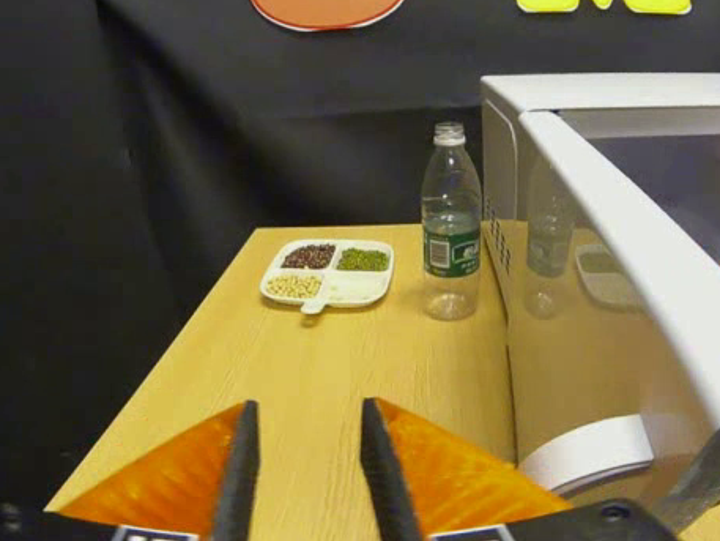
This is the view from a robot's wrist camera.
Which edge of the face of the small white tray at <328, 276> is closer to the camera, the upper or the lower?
lower
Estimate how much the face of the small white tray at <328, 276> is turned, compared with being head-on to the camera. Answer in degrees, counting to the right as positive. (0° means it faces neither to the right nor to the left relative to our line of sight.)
-5
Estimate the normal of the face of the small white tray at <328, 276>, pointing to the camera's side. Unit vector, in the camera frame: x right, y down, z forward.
[-0.01, -0.84, -0.55]
